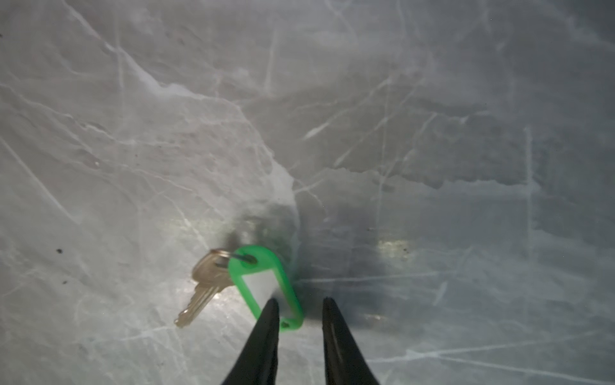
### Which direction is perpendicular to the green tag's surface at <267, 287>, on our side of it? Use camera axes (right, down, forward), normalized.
x=-0.05, y=0.18, z=-0.98

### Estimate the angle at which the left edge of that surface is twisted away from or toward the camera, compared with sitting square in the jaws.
away by 6 degrees

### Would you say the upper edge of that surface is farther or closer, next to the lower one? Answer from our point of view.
closer

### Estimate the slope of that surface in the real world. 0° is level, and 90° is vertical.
1 degree

